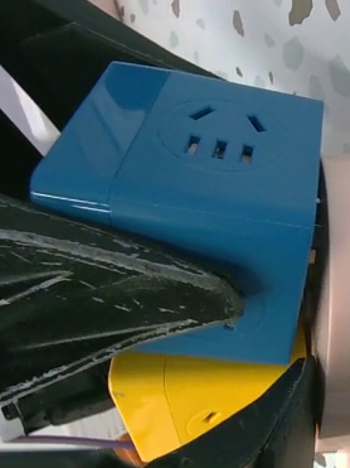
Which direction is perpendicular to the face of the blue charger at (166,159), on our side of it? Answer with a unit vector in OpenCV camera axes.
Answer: (-0.08, -0.71, -0.70)
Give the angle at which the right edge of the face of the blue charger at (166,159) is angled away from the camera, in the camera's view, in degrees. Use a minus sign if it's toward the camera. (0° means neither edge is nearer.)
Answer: -6
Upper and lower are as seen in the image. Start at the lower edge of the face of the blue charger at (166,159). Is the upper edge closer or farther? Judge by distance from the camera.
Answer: Farther
